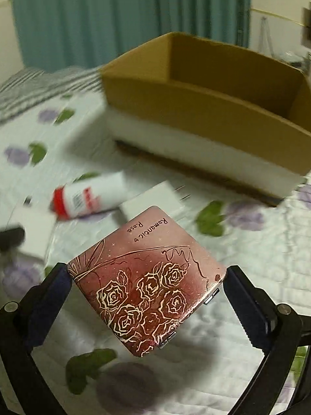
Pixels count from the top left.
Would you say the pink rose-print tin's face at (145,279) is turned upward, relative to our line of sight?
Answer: yes
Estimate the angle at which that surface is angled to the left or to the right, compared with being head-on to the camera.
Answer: 2° to the left
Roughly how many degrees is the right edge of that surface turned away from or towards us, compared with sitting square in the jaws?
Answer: 1° towards us
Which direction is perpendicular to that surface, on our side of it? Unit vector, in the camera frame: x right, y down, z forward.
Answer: x=0.01, y=-0.60, z=-0.80
